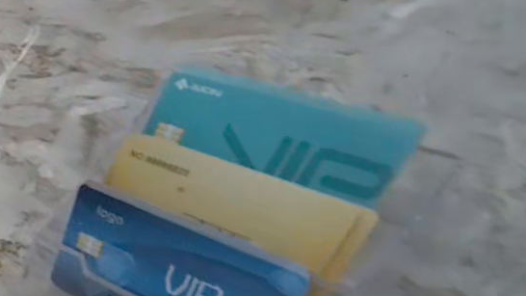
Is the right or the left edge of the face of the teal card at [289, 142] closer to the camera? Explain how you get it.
Normal (right, down, forward): (-0.22, -0.11, -0.97)
Result: Right
